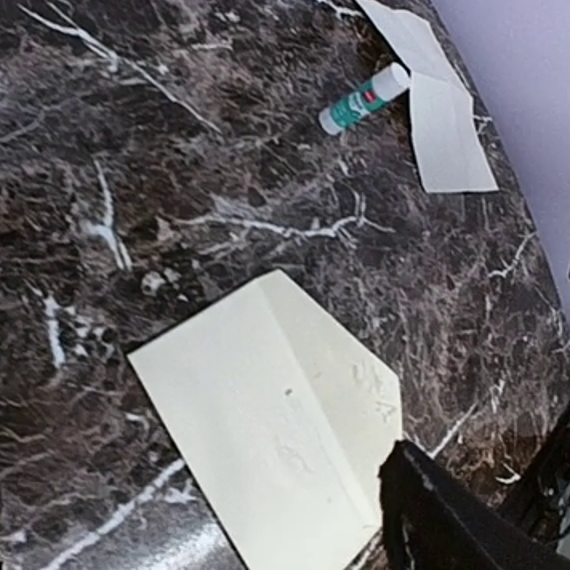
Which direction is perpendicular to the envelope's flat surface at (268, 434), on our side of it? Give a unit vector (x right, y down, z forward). [0.64, -0.21, -0.74]
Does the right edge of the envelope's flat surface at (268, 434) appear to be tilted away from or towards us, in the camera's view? away from us
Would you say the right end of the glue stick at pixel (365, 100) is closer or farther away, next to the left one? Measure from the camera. closer
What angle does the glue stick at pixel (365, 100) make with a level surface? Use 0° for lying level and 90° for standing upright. 89 deg
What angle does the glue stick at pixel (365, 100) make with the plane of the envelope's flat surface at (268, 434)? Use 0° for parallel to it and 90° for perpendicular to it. 87 deg
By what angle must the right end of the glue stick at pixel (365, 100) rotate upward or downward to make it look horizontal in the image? turn it downward by 34 deg
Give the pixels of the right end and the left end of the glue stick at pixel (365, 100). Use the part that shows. (407, 71) and (323, 128)
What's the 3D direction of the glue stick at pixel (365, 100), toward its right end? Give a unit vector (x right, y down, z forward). [0.66, -0.25, -0.71]
